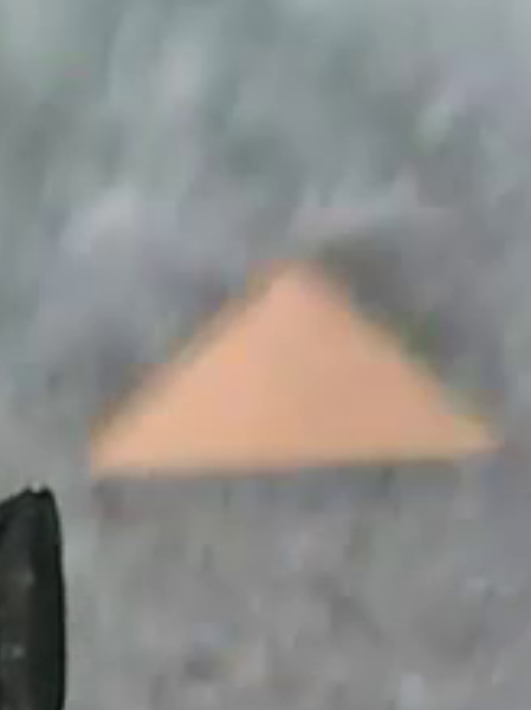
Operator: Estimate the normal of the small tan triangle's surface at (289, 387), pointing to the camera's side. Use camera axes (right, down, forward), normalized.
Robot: x=0.12, y=0.42, z=-0.90
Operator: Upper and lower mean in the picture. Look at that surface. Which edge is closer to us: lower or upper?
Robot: upper
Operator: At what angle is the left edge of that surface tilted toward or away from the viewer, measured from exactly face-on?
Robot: toward by 9°
